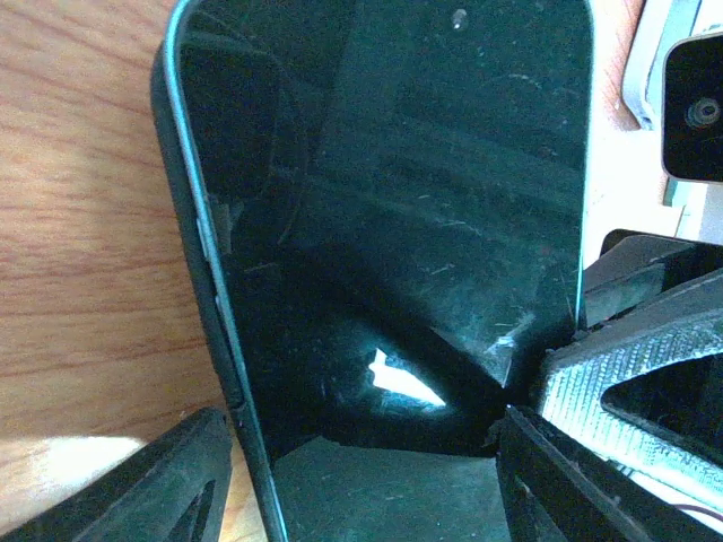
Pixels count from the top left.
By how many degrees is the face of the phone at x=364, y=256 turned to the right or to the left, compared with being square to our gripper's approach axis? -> 15° right
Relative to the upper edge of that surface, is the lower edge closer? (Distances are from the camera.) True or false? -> False
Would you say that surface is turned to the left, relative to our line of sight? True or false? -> False
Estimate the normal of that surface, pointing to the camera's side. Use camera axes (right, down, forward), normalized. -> x=0.25, y=0.31, z=-0.92
